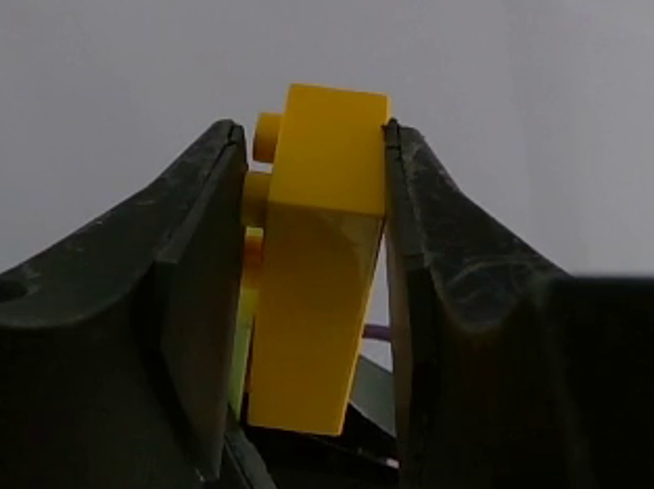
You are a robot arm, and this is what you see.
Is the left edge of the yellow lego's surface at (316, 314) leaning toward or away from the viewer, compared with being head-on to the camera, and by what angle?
away from the viewer by 4 degrees
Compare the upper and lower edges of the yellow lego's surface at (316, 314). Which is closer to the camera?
the upper edge
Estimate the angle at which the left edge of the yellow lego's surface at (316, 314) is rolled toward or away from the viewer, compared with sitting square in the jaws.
away from the viewer by 1 degree
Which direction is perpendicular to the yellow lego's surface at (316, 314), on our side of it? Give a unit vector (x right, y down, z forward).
[-0.04, 0.68, -0.74]
